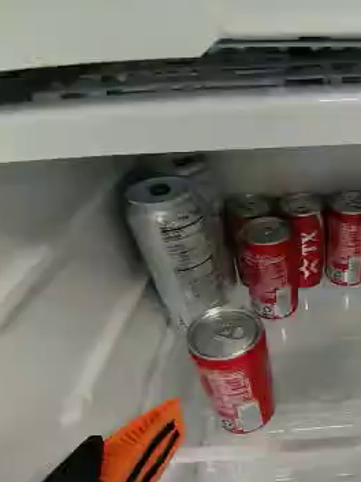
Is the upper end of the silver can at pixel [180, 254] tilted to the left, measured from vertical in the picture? Yep.
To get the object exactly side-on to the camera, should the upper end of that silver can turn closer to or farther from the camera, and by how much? Turn it 28° farther from the camera.
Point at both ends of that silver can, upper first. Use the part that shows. [154, 177] and [202, 322]
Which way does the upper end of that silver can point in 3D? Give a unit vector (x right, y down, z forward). x=-0.24, y=-0.88, z=-0.41
